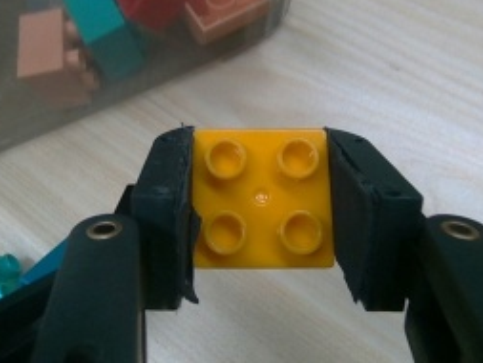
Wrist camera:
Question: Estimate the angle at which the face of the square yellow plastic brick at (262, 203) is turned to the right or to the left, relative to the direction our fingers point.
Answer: 2 degrees left.

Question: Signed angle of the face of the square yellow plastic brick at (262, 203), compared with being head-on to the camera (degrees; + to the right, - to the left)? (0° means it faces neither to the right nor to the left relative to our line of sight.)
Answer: 4

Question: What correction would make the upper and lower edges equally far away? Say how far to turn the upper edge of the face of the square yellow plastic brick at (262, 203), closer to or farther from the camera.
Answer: Turn it 5 degrees closer to the camera.

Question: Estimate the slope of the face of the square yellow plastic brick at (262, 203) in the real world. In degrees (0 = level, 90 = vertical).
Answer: 10 degrees.

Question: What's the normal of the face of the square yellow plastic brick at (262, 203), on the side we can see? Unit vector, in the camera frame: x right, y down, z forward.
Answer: (0.02, -0.14, -0.99)

